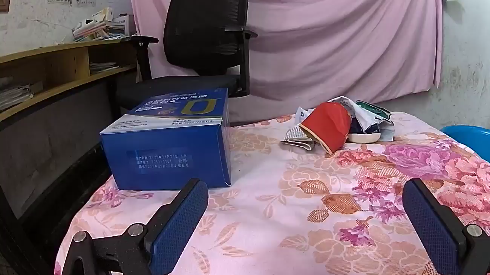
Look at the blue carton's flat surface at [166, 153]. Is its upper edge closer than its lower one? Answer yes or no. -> Yes.
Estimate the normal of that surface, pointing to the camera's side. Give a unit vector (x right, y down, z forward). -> (0.06, 0.38, -0.92)
